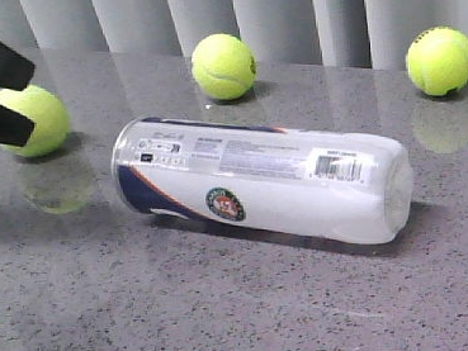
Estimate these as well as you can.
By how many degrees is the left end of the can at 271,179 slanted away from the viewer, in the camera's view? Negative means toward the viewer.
23
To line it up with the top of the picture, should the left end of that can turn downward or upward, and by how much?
turn it down by 7°
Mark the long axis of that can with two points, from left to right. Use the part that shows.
112,161 and 411,196
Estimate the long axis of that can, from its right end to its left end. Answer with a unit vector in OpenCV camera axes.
x=-0.90, y=-0.09, z=0.43
